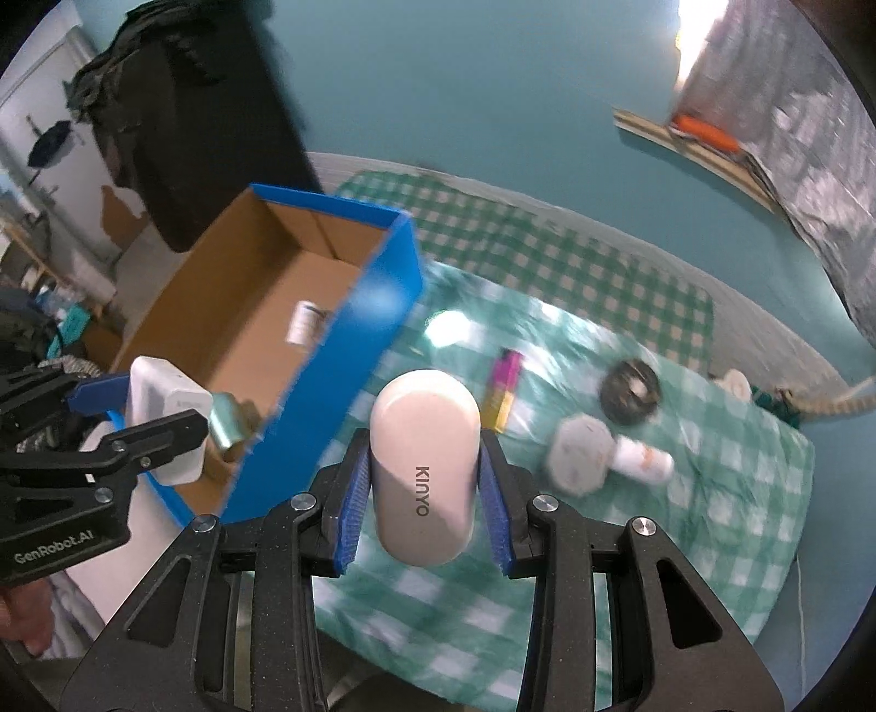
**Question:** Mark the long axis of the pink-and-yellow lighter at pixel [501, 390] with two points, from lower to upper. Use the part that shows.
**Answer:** [489, 430] and [512, 349]

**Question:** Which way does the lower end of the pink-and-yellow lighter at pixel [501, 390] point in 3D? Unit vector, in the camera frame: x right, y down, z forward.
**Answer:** [-0.32, 0.88, -0.35]

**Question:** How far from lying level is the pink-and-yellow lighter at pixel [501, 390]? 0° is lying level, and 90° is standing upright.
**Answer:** 1°

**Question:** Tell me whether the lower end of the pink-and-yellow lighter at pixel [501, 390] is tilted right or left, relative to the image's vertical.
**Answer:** left

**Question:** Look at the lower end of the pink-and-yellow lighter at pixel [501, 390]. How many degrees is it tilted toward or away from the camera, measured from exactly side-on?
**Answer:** toward the camera by 18°

